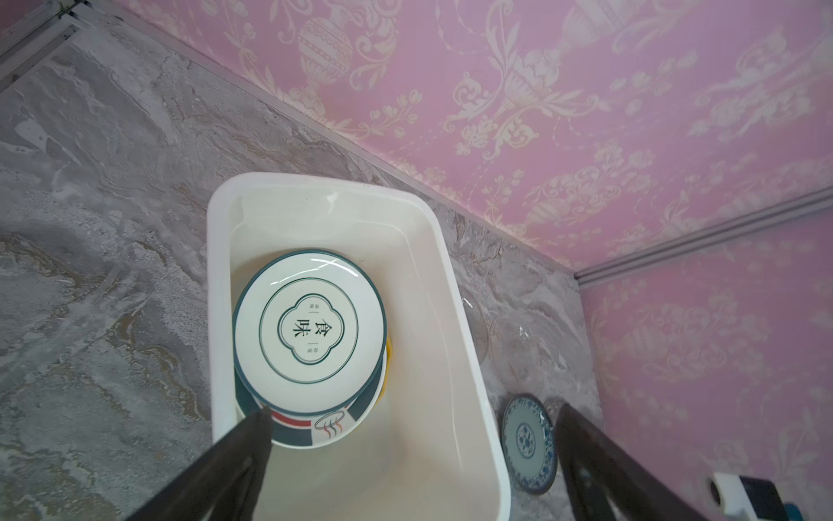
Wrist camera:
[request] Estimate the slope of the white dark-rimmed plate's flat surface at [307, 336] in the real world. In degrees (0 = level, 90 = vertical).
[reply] 4°
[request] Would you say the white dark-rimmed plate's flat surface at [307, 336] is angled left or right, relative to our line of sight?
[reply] right
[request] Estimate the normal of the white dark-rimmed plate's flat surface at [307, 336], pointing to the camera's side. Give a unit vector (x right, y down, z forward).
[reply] [0.56, -0.30, -0.77]
